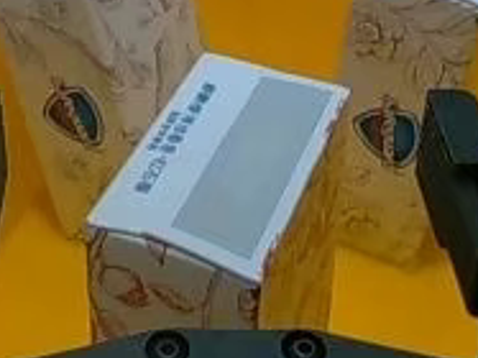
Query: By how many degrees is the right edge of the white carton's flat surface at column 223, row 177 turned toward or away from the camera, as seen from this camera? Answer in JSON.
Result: {"direction": "away", "degrees": 2}
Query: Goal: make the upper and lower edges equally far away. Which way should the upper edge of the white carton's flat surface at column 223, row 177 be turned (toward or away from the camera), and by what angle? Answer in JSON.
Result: {"turn": "toward", "degrees": 49}
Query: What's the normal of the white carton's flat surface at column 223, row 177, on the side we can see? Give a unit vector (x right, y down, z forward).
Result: x=0.03, y=-0.75, z=-0.66
